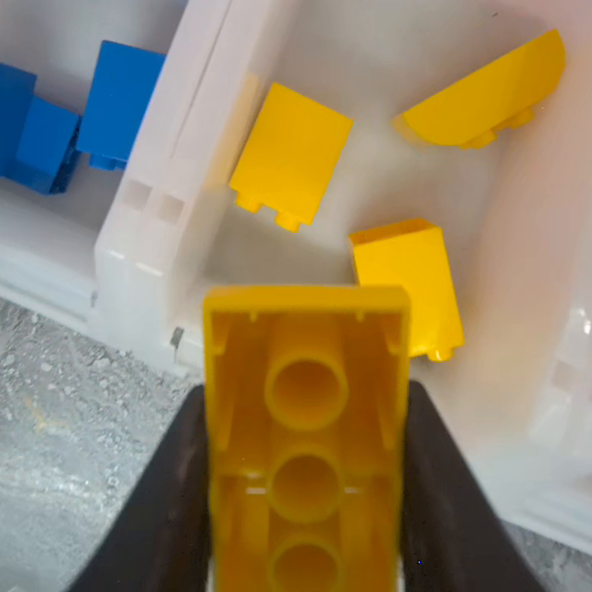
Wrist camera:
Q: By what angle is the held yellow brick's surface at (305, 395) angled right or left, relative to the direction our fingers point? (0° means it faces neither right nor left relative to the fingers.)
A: 1 degree right
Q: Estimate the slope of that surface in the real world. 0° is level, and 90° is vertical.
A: 11 degrees
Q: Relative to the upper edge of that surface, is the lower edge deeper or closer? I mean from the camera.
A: Deeper
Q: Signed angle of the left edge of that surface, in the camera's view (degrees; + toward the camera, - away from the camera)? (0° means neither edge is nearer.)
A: 1
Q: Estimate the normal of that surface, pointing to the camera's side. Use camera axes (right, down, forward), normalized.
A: x=-0.01, y=0.39, z=-0.92
